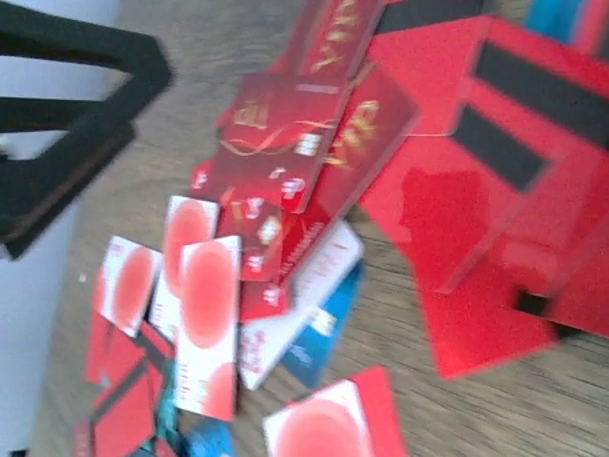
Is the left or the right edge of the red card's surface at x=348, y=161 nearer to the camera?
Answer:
Right.
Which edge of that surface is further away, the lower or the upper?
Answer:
Upper.
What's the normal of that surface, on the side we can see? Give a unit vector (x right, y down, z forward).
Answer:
(-0.72, -0.24, -0.65)
